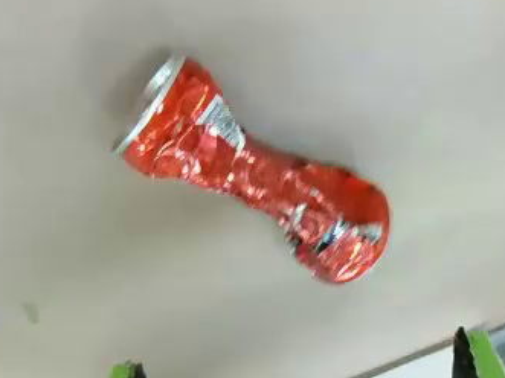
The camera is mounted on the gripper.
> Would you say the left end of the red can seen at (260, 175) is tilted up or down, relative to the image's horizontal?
Up.
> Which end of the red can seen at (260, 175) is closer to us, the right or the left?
Left.
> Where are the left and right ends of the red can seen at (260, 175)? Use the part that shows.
(135, 100) and (384, 252)
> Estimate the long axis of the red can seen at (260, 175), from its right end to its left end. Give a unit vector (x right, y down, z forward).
[-0.82, -0.49, -0.30]
